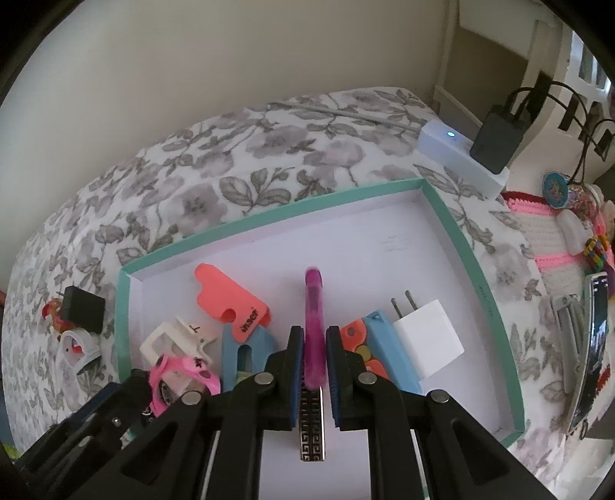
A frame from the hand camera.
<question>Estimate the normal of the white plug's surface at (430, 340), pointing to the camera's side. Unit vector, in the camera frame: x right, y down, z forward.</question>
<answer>x=-0.07, y=-0.47, z=-0.88</answer>
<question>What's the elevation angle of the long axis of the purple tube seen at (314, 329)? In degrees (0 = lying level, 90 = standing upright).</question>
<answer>31 degrees</answer>
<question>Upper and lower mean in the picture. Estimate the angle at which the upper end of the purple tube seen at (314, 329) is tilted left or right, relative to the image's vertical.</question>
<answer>1 degree left</answer>
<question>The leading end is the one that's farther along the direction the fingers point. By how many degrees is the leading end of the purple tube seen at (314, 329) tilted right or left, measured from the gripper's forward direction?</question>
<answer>0 degrees</answer>
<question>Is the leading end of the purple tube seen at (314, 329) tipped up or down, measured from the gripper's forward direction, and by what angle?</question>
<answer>21 degrees up</answer>
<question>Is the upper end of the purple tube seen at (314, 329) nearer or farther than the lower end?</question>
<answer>Farther</answer>
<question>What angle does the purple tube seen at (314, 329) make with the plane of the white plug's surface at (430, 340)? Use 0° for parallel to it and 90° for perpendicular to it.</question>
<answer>31 degrees</answer>
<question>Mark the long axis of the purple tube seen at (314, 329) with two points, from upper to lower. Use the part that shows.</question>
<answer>(313, 267) and (315, 390)</answer>
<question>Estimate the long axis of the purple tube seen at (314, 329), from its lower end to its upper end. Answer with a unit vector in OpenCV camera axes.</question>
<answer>x=0.01, y=-0.51, z=0.86</answer>
